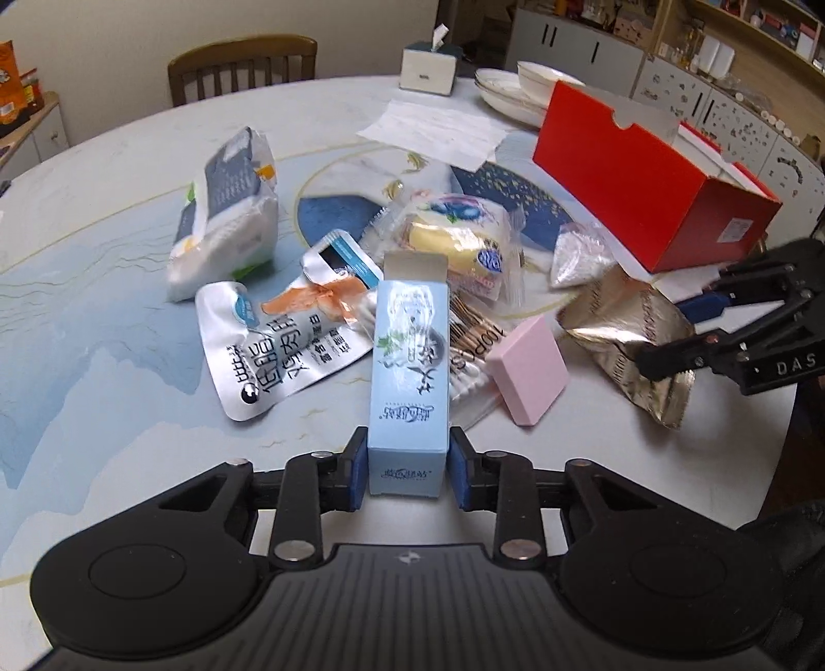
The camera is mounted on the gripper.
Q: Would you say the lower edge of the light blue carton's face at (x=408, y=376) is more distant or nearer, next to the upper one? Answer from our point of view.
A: nearer
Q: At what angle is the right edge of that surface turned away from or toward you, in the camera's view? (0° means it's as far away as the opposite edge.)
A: 0°
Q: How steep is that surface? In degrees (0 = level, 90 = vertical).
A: 19°
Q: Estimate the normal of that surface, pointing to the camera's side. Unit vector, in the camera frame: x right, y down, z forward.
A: (0.02, -0.35, -0.94)
